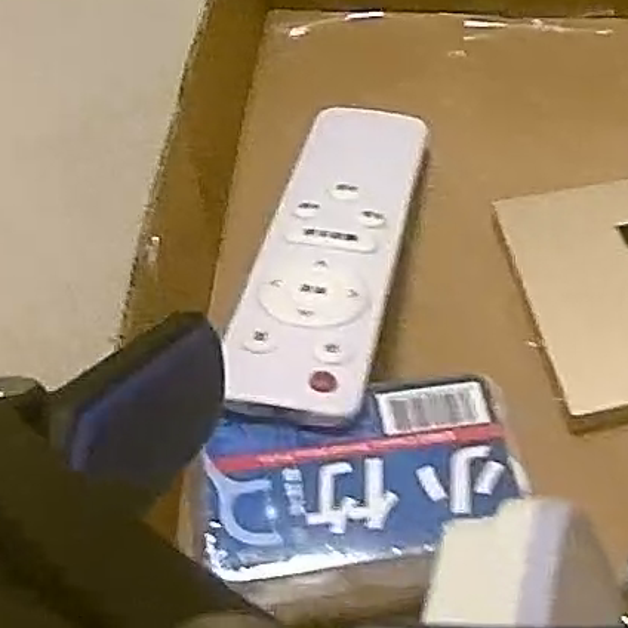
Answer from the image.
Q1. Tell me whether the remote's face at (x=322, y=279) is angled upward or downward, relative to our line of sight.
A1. up

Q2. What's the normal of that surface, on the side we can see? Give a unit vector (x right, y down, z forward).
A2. [-0.01, -0.76, -0.65]

